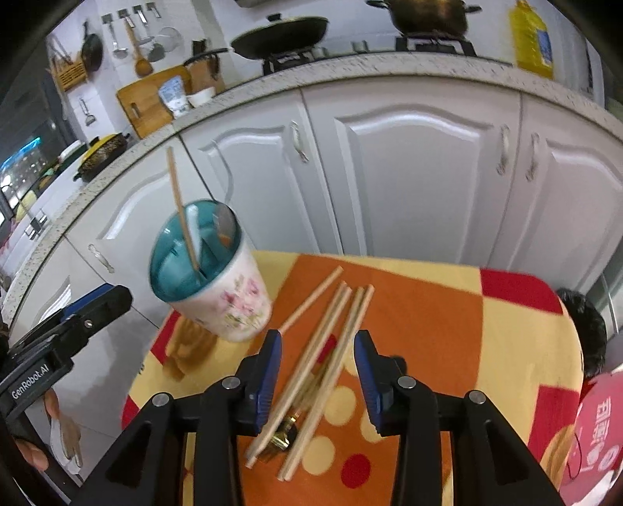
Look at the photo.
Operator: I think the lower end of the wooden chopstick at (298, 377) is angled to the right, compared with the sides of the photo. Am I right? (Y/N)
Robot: N
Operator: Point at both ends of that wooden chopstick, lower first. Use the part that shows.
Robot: (246, 466) and (347, 283)
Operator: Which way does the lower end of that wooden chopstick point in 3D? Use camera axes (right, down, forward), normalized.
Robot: x=-0.45, y=0.70, z=-0.56
